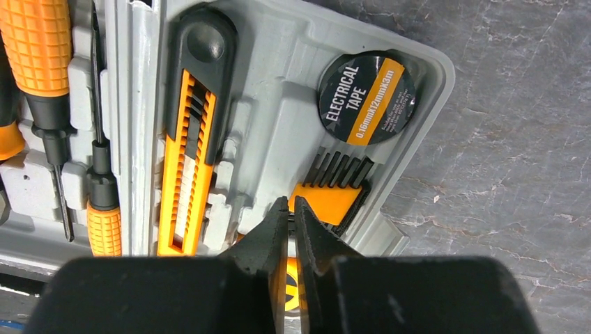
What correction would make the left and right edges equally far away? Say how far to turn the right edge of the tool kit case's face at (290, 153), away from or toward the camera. 0 deg
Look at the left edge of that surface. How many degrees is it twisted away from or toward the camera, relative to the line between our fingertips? Toward by 1 deg
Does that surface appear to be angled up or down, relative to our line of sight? Down
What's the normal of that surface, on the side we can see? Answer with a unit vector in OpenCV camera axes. x=0.01, y=0.57, z=-0.82
